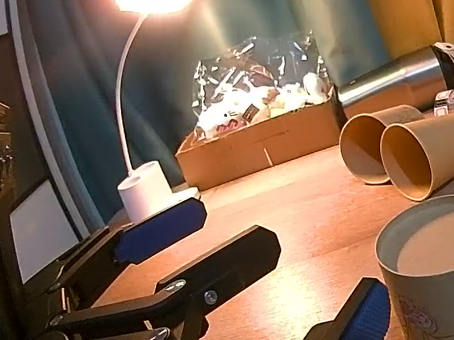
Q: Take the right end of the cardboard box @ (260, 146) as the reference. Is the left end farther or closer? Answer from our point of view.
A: Farther.
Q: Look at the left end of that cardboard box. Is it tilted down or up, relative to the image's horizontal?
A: Down.
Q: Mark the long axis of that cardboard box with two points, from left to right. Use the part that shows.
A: (181, 175) and (341, 120)
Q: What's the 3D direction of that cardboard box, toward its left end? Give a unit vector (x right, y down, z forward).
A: x=-0.88, y=0.28, z=0.37
